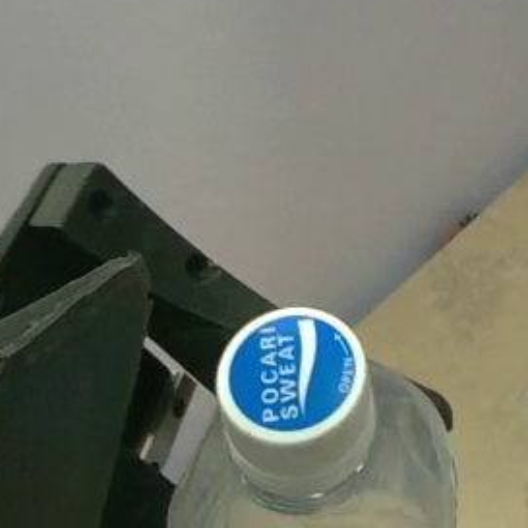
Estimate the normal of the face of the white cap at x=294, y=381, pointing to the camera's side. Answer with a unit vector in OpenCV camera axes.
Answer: [-0.16, -0.46, -0.87]
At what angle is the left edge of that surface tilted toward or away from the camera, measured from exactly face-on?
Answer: away by 8 deg
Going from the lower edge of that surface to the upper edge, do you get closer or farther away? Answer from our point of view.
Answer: farther away
